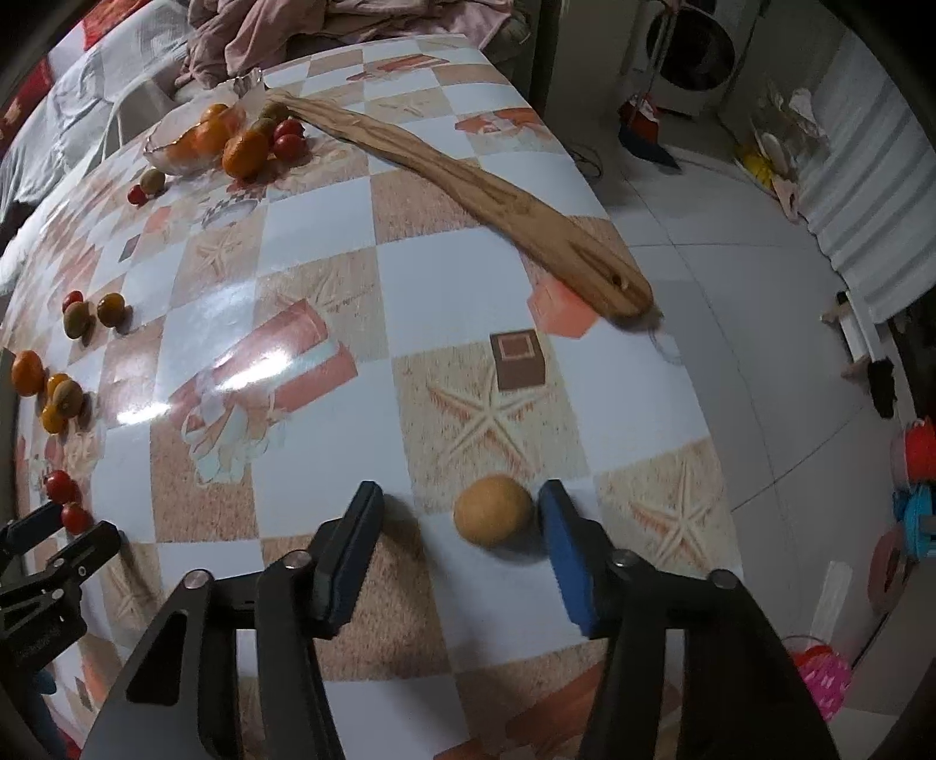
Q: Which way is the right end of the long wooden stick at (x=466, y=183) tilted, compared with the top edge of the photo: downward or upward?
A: down
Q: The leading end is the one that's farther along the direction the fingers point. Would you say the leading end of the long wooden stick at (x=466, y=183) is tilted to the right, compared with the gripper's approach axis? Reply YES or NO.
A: NO
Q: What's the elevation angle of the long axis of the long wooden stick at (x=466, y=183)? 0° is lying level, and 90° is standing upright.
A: 0 degrees
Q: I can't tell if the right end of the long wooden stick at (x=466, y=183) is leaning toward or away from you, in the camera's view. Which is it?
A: toward
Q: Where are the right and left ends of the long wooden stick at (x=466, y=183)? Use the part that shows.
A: (x=645, y=313) and (x=266, y=96)
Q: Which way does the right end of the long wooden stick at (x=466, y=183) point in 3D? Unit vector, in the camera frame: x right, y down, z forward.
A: (0.70, 0.67, -0.25)
